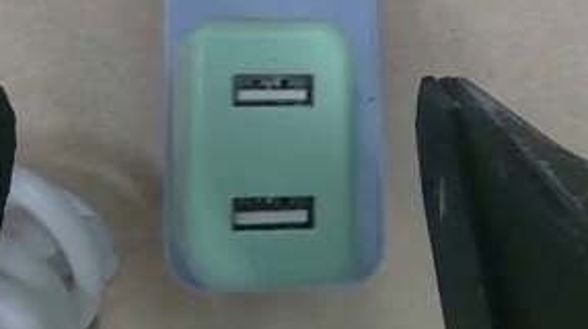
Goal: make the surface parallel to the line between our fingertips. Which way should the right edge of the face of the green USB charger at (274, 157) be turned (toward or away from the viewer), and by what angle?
turn it away from the viewer by 3 deg
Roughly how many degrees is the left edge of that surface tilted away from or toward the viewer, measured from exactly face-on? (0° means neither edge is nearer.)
away by 2 deg
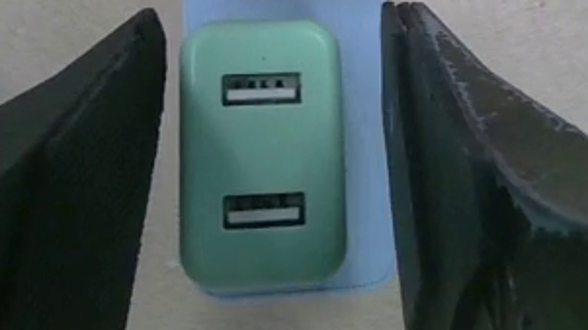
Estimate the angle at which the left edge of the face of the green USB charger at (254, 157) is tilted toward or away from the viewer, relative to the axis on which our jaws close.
toward by 4 deg
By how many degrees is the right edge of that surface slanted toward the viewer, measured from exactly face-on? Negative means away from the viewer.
0
